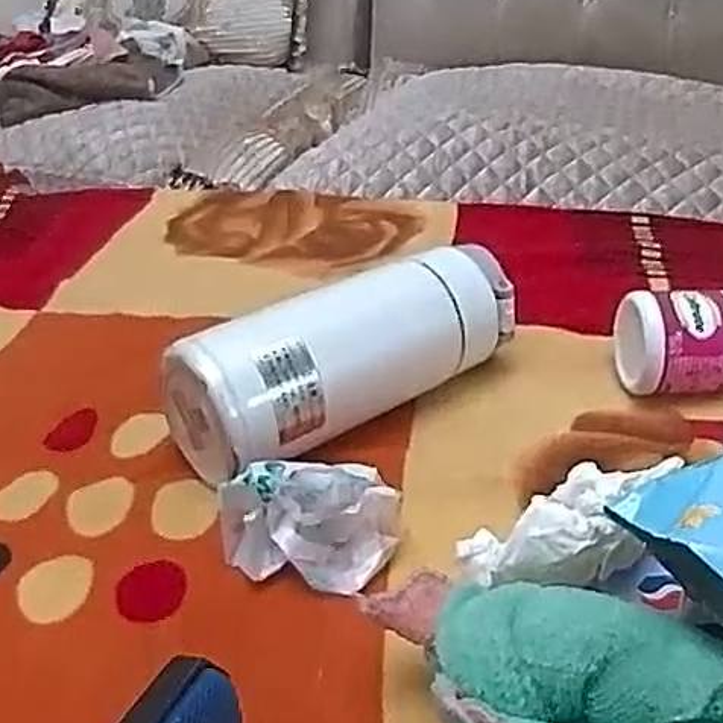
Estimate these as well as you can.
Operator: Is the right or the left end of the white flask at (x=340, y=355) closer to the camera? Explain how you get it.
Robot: Ends: right (x=511, y=285); left (x=171, y=429)
Axis, left to right (right, down, forward): x=0.77, y=-0.33, z=0.55
Result: Left
